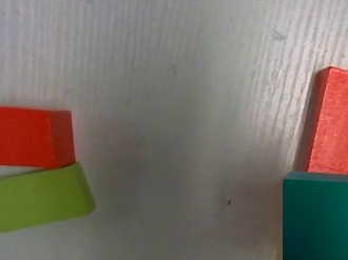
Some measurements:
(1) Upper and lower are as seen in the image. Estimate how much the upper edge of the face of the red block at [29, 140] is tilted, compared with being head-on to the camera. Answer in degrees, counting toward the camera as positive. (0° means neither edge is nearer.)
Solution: 6
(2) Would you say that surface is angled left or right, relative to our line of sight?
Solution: Left.
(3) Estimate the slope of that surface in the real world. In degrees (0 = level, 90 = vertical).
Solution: 0 deg.
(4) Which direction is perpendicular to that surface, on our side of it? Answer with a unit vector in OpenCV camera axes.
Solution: (-0.14, 0.05, -0.99)
